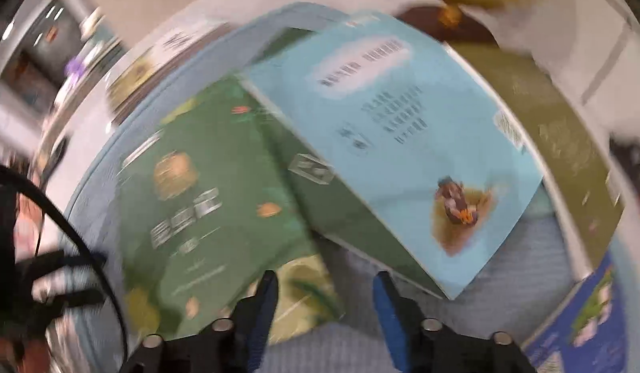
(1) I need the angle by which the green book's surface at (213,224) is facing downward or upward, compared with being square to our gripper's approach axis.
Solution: 30 degrees up.
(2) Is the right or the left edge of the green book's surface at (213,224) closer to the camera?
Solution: Right.
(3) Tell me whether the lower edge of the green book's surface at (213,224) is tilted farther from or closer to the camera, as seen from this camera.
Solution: Closer.
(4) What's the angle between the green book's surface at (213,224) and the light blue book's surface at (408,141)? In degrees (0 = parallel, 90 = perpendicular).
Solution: 3 degrees.
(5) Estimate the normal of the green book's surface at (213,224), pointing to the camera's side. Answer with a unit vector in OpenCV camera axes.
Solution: [-0.20, -0.36, -0.91]
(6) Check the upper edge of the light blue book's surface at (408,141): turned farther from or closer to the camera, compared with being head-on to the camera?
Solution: Farther.
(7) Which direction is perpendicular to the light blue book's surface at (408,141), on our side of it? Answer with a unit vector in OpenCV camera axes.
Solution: [-0.15, -0.36, -0.92]
